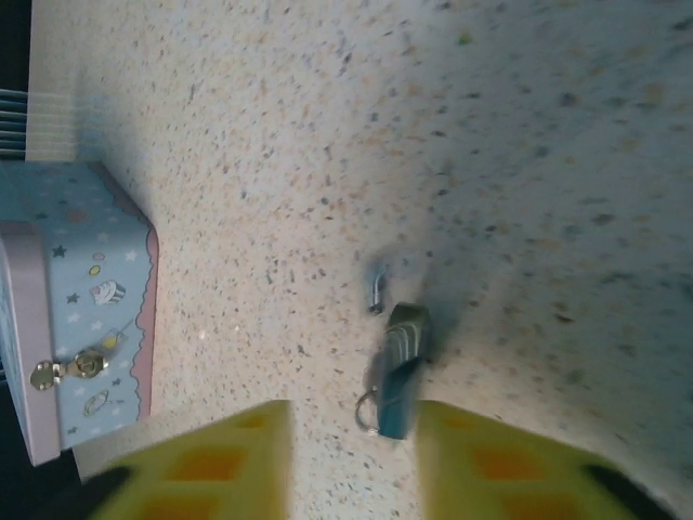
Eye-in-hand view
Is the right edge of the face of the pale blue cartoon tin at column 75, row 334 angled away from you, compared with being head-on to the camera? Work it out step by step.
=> Normal (right, down, forward): [0.68, 0.50, -0.54]
Result: yes
